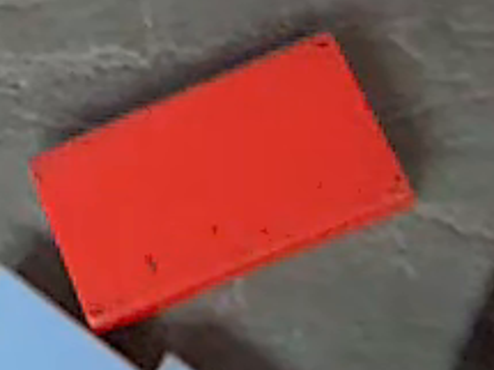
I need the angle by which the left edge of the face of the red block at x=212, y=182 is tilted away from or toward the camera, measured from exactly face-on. 3° away.
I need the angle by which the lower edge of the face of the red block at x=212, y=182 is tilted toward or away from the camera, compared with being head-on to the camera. 8° toward.
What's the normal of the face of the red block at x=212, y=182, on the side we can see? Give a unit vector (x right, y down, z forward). x=-0.04, y=-0.14, z=-0.99
